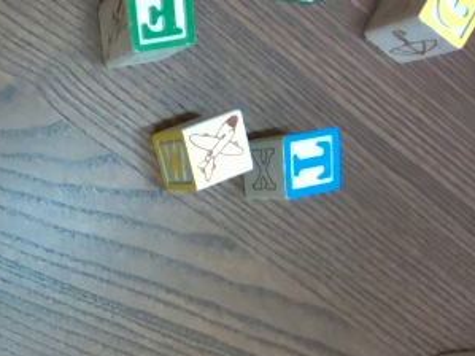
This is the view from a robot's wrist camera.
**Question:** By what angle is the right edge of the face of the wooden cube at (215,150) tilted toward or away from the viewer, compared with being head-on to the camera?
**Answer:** 34 degrees away.

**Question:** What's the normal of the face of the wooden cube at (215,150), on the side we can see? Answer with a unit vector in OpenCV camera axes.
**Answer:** [0.58, -0.01, -0.81]

